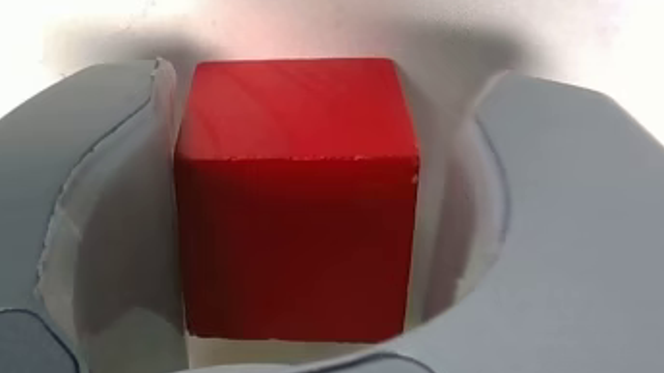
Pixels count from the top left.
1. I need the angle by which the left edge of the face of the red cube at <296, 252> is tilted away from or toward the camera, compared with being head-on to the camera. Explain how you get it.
Normal (right, down, forward): x=0.07, y=0.45, z=-0.89
Result: Toward by 1°.
